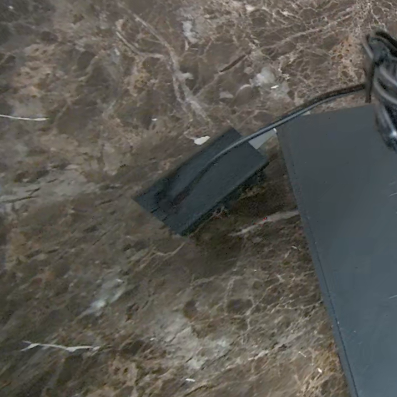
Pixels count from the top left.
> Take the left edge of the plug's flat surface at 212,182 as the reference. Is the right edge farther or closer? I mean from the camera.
closer
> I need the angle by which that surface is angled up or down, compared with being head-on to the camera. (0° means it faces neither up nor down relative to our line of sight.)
15° up
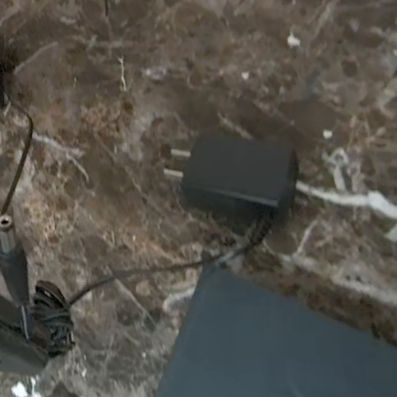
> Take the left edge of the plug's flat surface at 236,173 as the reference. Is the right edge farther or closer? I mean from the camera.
closer
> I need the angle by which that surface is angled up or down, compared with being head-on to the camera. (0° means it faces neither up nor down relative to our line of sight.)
22° up
